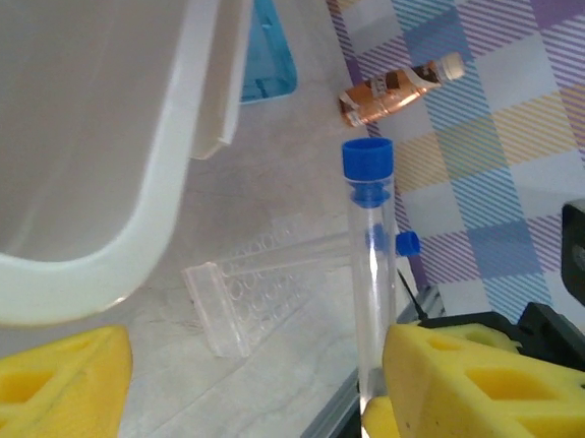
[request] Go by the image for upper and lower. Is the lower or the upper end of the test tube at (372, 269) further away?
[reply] lower
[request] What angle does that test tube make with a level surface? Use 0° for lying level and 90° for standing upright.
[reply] 22 deg
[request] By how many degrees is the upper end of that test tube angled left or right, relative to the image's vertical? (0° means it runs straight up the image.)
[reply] 0 deg
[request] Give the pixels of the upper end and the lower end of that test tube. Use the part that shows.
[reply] (372, 138) and (371, 414)
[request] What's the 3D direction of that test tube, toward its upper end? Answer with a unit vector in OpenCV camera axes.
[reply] [-0.07, -0.89, -0.44]
